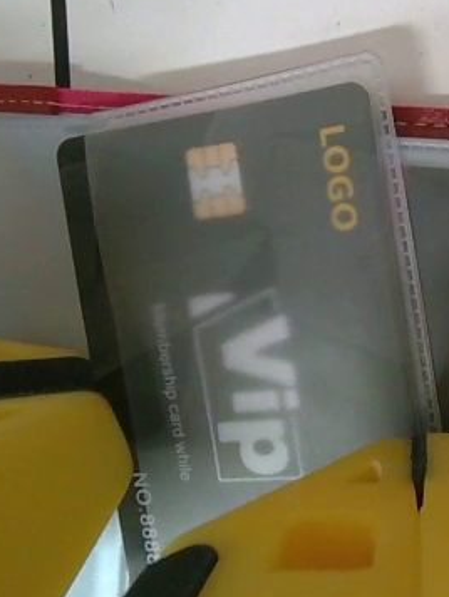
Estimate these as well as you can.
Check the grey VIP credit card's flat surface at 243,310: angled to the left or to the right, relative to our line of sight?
To the left
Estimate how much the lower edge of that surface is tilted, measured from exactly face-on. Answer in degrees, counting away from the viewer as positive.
11
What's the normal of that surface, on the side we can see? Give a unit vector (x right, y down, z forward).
[-0.55, 0.15, -0.82]
